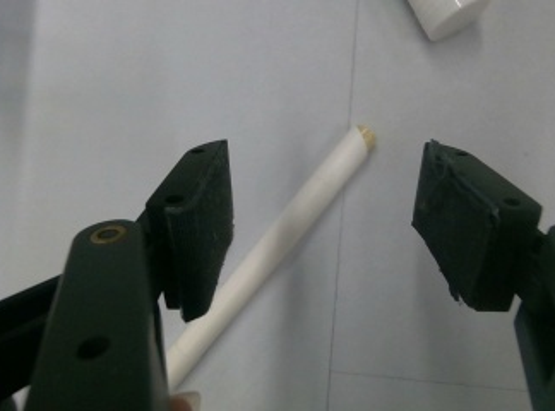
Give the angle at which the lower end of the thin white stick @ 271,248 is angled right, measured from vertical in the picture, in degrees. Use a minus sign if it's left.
-40
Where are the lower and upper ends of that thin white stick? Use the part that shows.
163,380 and 369,130
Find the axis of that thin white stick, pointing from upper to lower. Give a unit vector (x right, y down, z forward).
x=-0.63, y=0.77, z=0.04
